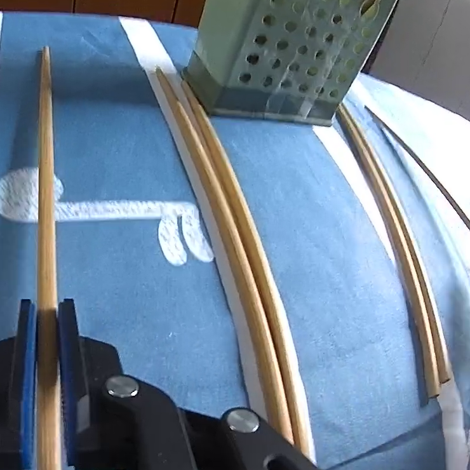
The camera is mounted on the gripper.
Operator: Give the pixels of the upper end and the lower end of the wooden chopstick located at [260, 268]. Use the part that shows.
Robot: [182, 82] and [304, 461]
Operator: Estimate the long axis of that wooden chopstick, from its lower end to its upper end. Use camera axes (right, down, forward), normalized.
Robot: x=-0.29, y=-0.81, z=0.51
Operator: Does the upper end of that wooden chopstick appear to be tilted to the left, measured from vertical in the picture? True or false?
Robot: True
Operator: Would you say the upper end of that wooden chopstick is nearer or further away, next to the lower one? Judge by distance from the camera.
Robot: Further away
